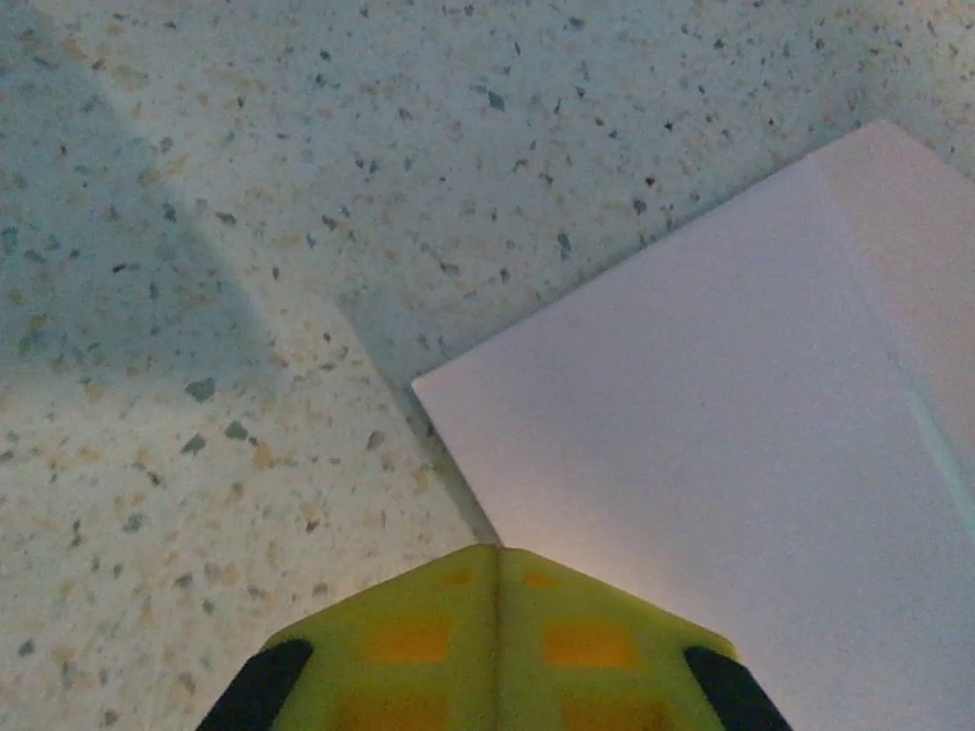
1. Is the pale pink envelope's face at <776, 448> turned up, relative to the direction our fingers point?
yes
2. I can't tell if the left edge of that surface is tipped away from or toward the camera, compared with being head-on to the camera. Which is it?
toward
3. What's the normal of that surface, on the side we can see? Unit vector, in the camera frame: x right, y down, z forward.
[0.29, -0.12, -0.95]
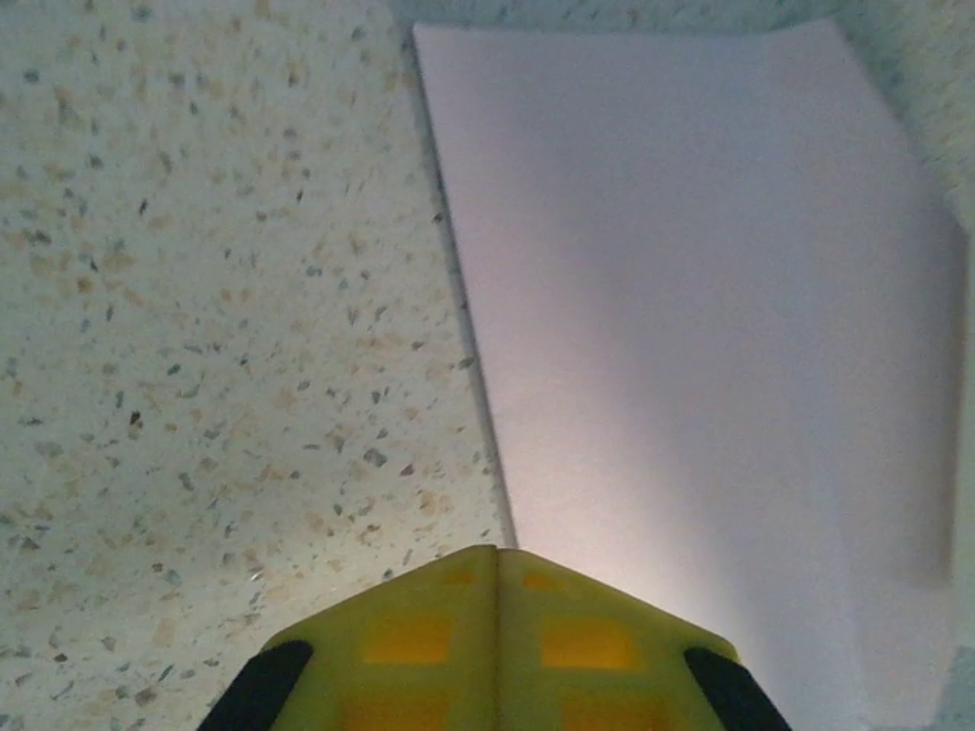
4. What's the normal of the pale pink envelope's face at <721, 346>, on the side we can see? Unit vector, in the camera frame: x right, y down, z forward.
[0.42, 0.00, -0.91]
